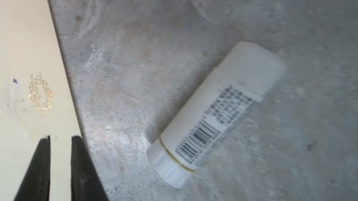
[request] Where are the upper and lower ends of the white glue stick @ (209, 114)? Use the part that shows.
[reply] (267, 50) and (157, 172)
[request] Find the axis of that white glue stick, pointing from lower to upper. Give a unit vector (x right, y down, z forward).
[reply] (0.61, -0.76, -0.23)
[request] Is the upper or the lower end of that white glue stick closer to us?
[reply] upper
